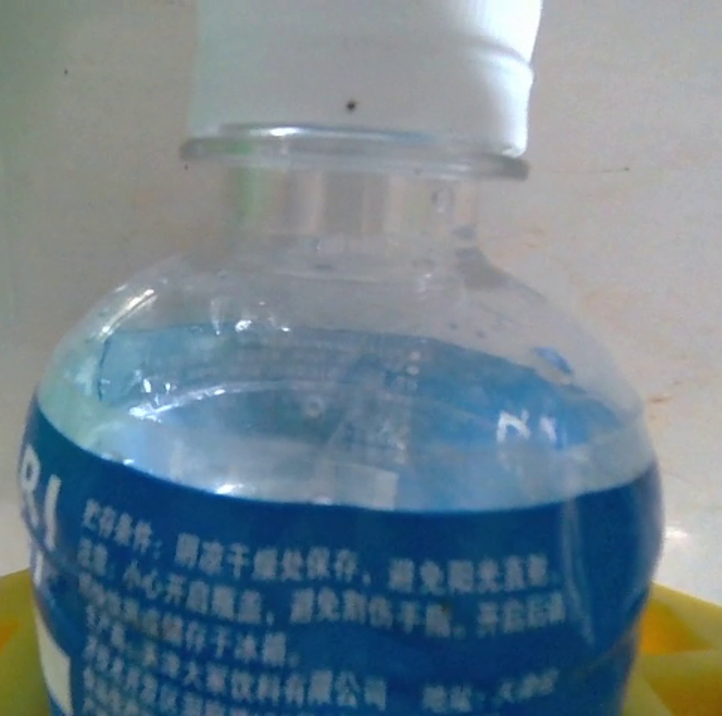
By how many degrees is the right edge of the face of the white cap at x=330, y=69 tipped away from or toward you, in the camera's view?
Toward by 3 deg.
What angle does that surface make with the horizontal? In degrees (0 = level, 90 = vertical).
4 deg.
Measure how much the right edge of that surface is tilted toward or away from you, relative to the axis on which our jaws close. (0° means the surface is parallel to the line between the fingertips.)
Toward by 6 deg.
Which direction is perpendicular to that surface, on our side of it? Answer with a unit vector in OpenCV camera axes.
[0.01, 0.26, -0.96]
